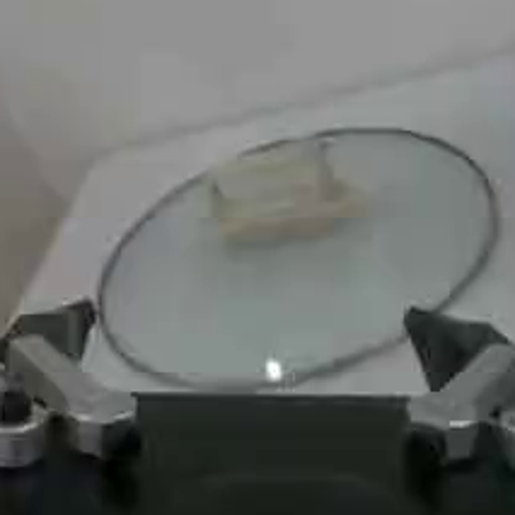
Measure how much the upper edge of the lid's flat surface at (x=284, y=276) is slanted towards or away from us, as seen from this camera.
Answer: Away from us by 51 degrees
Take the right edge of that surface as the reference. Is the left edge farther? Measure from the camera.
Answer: Yes
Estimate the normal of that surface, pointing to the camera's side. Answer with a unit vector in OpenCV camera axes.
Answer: [-0.31, -0.76, -0.57]
